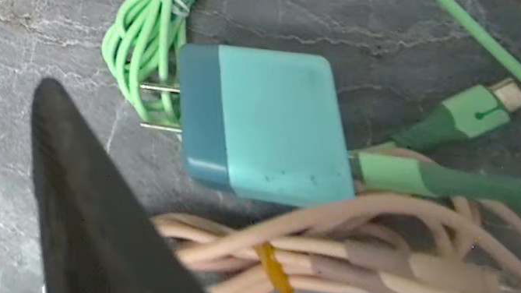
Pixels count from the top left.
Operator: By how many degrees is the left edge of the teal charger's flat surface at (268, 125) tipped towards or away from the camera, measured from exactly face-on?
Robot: 2° towards.
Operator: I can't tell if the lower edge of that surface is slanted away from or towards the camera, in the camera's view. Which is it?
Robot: Towards.
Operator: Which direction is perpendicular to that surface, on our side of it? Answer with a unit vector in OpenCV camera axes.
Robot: (0.02, -0.18, -0.98)
